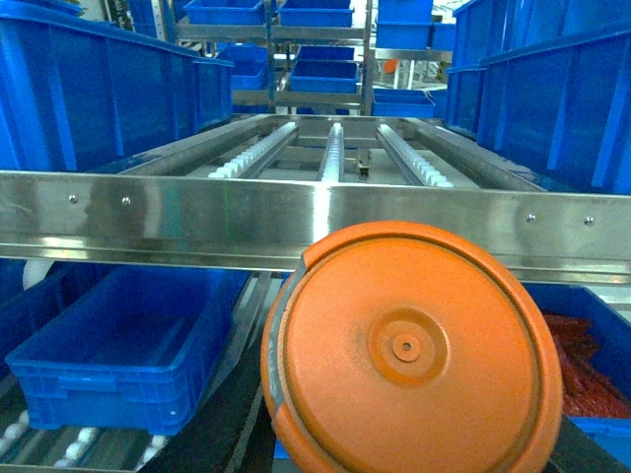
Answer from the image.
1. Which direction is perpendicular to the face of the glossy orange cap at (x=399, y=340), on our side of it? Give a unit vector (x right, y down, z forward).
[-0.04, -0.20, -0.98]
